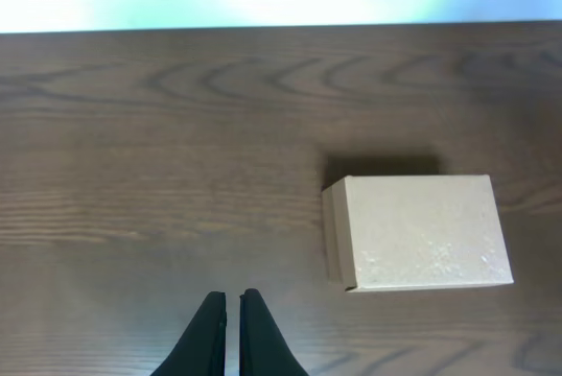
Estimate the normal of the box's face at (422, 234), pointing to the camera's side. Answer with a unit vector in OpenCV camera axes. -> (0.21, -0.24, -0.95)
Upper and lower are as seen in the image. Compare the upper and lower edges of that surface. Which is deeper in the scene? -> Upper
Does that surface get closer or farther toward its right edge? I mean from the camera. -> Farther
